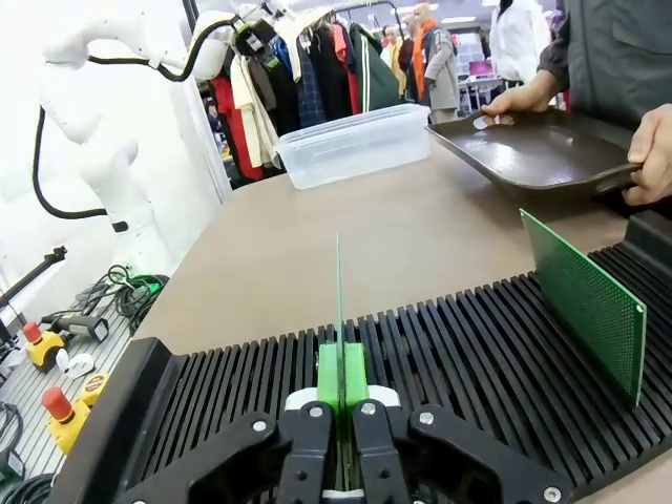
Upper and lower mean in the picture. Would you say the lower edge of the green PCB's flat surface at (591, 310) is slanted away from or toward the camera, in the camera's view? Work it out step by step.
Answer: Normal (right, down, forward): (-0.88, 0.44, 0.17)
Result: Away.
